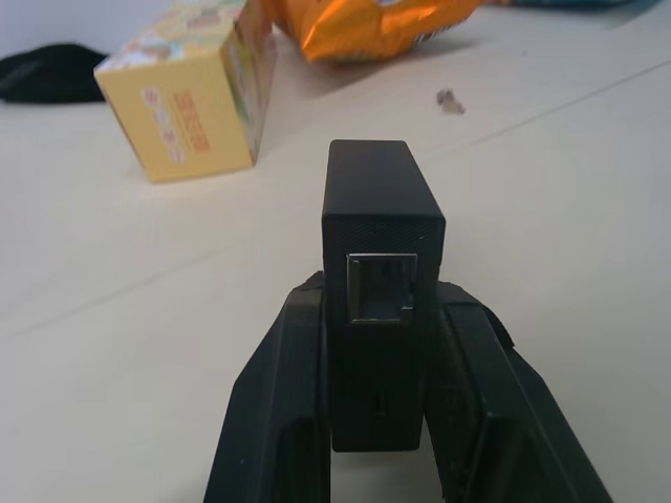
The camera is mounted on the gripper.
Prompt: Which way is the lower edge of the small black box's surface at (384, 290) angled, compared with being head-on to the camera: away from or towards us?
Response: away from us

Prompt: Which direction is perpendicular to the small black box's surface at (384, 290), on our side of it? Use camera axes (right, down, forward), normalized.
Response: [-0.03, 0.24, -0.97]

